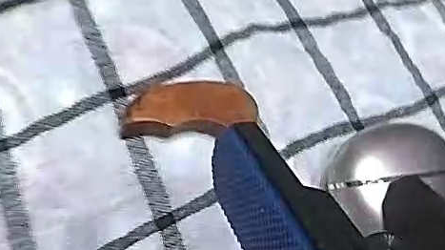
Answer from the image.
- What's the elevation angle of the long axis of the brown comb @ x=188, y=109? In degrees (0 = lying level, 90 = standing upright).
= 1 deg
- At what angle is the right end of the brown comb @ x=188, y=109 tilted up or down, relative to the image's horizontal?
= 6 deg up
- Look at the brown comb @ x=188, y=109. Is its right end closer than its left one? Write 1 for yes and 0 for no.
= 0
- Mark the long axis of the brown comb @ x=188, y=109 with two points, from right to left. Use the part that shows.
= x=257, y=101 and x=120, y=115
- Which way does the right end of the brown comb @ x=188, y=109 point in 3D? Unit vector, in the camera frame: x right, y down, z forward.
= x=0.92, y=-0.09, z=0.38
